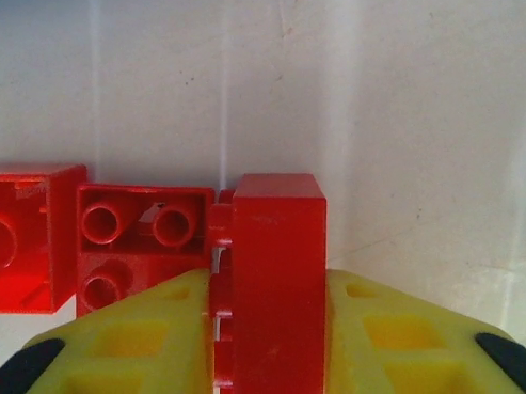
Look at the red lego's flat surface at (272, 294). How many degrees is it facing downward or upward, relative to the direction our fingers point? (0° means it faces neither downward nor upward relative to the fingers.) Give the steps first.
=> Normal (right, down, forward): (-0.04, 0.19, -0.98)
Fingers: (0.01, -0.56, 0.83)
Result: 23° up.
